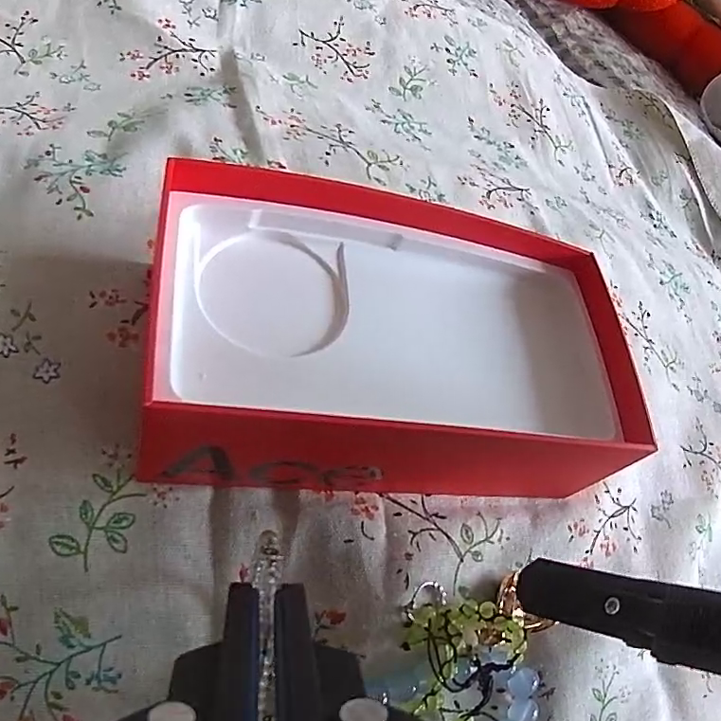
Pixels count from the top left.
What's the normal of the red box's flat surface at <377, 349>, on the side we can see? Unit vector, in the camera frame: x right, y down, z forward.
(0.37, -0.47, -0.80)

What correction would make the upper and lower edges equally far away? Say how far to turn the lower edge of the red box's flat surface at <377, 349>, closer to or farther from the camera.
turn it farther from the camera by 32°

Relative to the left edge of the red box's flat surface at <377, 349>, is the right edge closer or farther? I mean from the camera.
farther

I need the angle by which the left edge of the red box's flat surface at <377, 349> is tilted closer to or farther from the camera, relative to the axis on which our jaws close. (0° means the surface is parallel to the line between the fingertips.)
closer by 12°

